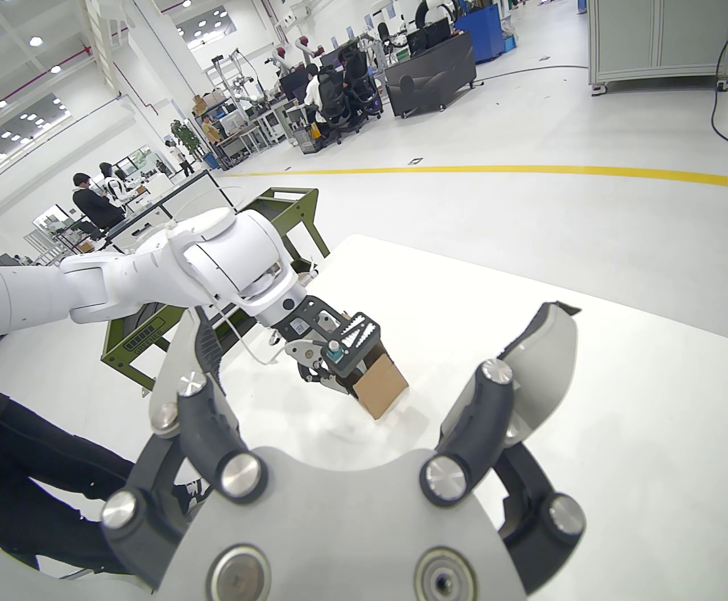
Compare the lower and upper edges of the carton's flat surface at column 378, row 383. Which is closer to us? the upper edge
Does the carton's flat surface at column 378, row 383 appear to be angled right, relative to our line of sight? yes
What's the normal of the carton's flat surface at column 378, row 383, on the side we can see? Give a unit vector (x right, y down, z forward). x=0.56, y=0.36, z=-0.74
